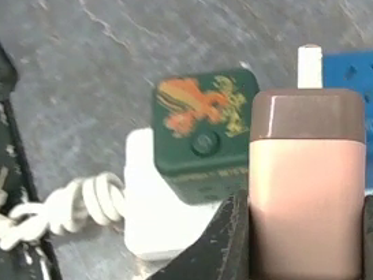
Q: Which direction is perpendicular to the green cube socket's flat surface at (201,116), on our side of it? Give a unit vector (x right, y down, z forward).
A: x=-0.24, y=-0.40, z=-0.89
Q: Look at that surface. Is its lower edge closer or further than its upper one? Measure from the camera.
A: closer
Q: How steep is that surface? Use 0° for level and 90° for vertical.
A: 0°
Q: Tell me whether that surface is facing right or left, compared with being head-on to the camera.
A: left
